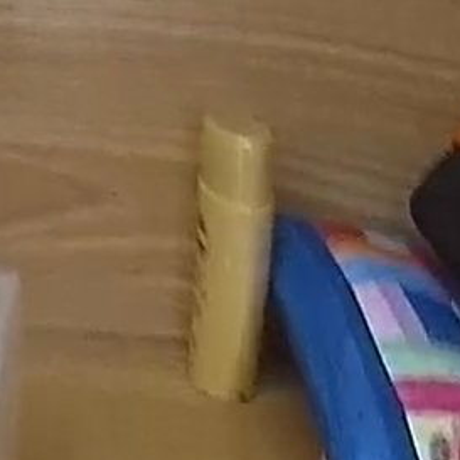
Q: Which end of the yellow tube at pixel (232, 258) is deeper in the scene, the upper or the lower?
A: Lower.
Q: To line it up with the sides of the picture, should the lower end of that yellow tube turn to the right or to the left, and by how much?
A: Turn it 4° right.
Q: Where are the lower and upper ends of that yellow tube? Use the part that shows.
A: (219, 400) and (238, 116)
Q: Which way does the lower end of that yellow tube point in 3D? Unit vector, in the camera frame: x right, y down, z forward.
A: x=-0.11, y=0.93, z=0.35
